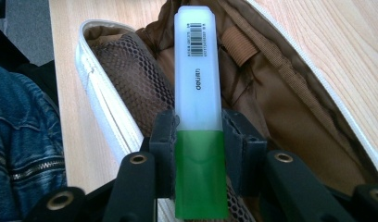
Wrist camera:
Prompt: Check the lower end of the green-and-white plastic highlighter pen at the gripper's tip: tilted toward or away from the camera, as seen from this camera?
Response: toward

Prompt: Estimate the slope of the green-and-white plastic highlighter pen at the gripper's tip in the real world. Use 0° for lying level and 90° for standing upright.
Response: 0 deg

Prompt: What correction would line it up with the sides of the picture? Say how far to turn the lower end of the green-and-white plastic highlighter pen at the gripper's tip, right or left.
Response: turn it 3 deg left

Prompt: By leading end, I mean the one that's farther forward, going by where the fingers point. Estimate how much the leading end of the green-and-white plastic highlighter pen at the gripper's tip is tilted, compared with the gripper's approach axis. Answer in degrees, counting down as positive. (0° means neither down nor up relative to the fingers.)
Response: -55

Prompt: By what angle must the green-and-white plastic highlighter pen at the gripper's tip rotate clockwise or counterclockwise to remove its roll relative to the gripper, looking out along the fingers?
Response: turn it 2 deg clockwise

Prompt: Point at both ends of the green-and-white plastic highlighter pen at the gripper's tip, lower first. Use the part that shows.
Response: (203, 218) and (191, 6)

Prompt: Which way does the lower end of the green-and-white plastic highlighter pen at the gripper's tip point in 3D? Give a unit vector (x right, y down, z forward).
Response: x=0.04, y=0.96, z=-0.29

